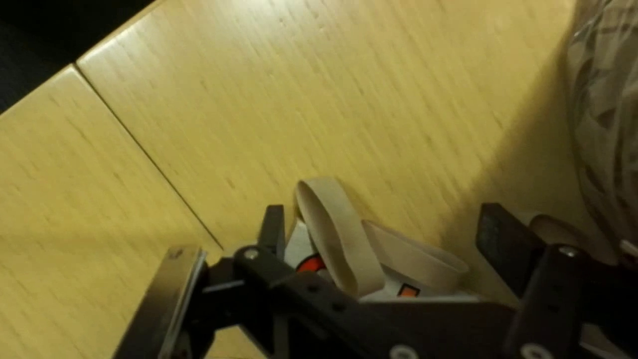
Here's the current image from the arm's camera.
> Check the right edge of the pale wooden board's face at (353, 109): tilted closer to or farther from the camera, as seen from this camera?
Farther from the camera.
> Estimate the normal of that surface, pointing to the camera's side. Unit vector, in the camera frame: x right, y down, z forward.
[0.09, 0.17, -0.98]
